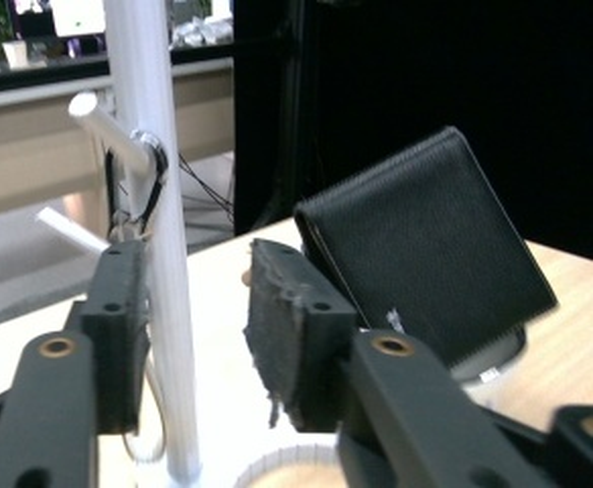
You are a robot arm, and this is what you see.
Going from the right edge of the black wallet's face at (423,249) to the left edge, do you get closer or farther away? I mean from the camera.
Closer.

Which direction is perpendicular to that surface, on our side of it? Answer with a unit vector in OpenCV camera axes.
x=0.31, y=-0.10, z=-0.95

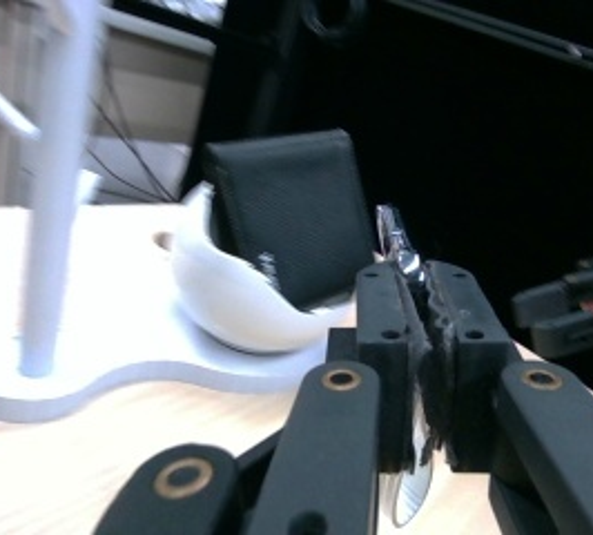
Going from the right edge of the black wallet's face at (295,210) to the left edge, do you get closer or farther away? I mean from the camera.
Closer.

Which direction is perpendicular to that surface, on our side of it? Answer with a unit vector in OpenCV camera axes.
x=0.42, y=-0.05, z=-0.91

